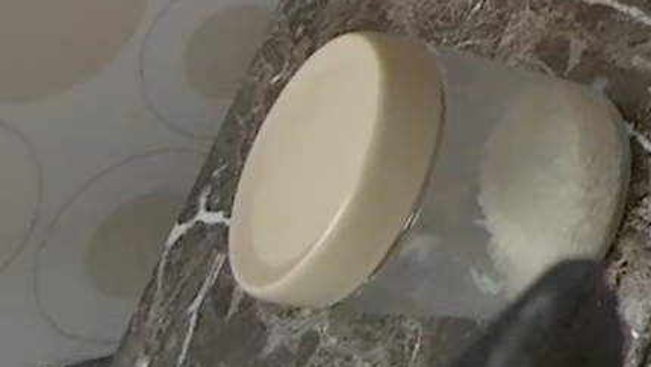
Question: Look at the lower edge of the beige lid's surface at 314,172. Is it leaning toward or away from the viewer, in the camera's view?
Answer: toward

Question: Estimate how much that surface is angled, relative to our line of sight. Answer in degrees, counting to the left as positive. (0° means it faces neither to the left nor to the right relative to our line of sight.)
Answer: 62

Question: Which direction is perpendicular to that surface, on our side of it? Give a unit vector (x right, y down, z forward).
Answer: [-0.86, -0.21, -0.46]

